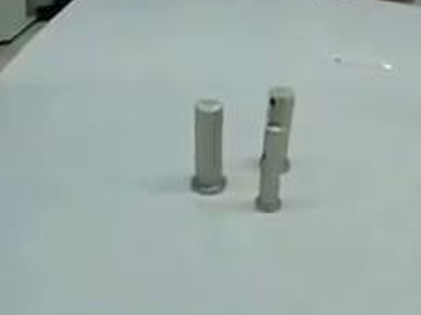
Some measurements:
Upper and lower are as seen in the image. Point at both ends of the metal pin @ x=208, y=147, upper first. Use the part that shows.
x=209, y=100 and x=209, y=193
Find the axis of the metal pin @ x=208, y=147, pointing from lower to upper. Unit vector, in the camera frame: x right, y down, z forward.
x=0.00, y=-0.83, z=-0.56
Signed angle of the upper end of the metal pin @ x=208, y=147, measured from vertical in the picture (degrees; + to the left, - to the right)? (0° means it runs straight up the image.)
0
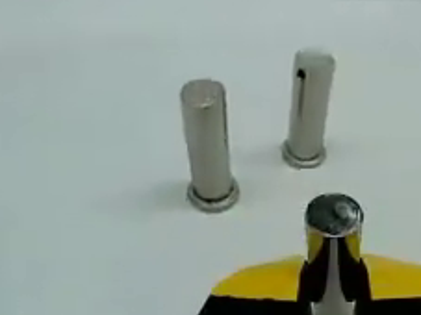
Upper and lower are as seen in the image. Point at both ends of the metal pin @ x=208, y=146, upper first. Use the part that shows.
x=200, y=79 and x=218, y=212
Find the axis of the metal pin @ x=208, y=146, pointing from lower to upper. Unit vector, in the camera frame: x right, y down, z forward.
x=-0.10, y=-0.72, z=-0.68
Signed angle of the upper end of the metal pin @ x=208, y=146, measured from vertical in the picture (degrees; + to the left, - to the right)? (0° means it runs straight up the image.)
8
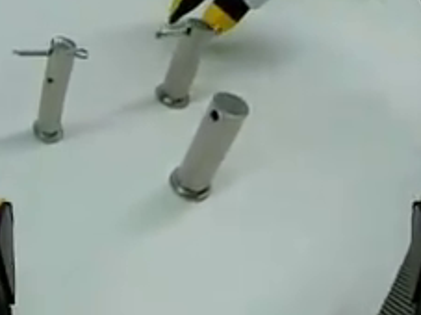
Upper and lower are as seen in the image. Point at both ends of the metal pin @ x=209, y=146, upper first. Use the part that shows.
x=235, y=95 and x=183, y=197
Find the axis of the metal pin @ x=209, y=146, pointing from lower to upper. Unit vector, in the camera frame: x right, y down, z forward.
x=0.35, y=-0.68, z=-0.64
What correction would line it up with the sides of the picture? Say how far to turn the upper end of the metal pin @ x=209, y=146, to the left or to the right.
turn it left by 27°
